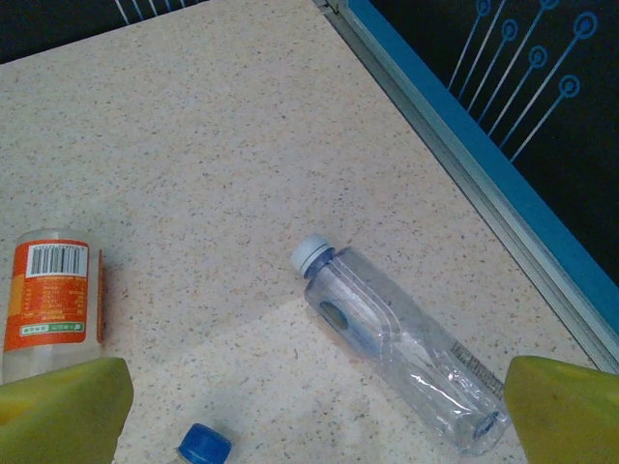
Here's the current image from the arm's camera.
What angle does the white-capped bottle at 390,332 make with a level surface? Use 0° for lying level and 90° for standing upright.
0 degrees
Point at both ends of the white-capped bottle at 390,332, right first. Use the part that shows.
500,439 and 300,244
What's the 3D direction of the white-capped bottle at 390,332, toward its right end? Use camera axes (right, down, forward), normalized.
(0.69, 0.65, -0.33)
